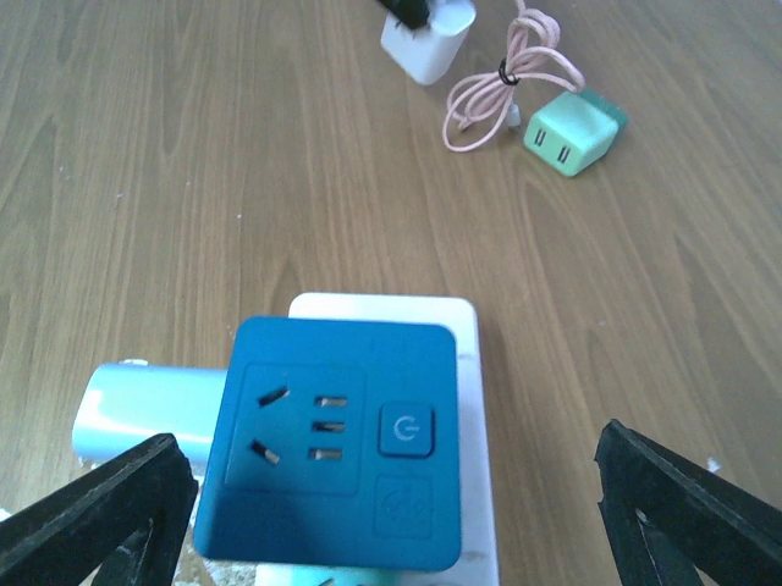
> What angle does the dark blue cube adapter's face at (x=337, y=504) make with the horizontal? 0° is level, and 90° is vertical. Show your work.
Normal (right, down, forward): (0.03, -0.50, -0.87)
Up: (0.06, -0.50, -0.86)
Result: 2°
